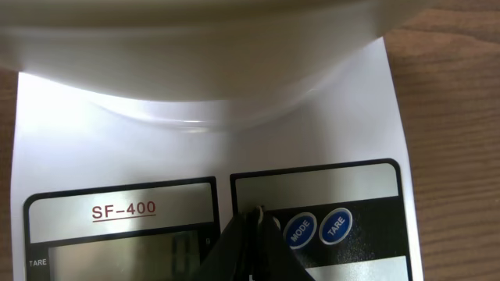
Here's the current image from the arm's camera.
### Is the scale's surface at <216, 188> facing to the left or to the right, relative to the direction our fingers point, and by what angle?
6° right

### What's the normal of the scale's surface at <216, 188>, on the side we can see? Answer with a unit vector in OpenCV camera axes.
[0.08, -0.11, -0.99]

